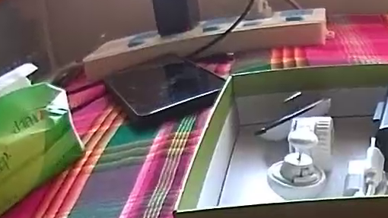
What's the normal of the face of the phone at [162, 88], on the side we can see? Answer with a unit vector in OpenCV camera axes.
(-0.21, -0.91, -0.36)
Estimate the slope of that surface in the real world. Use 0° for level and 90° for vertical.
1°
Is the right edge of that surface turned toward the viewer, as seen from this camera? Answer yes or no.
Yes
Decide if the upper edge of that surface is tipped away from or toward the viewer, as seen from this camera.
Away from the viewer
